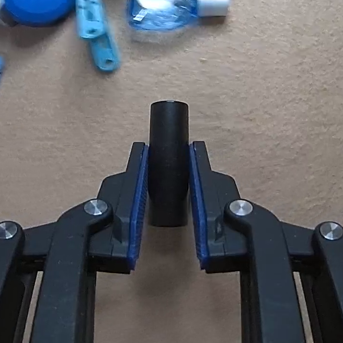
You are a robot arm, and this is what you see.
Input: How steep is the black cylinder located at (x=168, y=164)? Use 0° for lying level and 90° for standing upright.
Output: 9 degrees
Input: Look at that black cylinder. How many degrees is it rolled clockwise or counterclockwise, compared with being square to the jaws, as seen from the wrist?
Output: 0 degrees
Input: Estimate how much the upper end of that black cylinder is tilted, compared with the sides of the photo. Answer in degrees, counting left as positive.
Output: 0
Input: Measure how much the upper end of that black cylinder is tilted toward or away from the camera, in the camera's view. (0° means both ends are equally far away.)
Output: toward by 4 degrees
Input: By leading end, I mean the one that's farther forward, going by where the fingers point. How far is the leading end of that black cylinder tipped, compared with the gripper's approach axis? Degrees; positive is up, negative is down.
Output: 62
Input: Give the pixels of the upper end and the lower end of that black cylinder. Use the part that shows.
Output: (x=167, y=100) and (x=168, y=226)
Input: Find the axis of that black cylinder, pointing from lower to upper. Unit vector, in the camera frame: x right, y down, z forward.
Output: [-0.01, -0.99, -0.10]
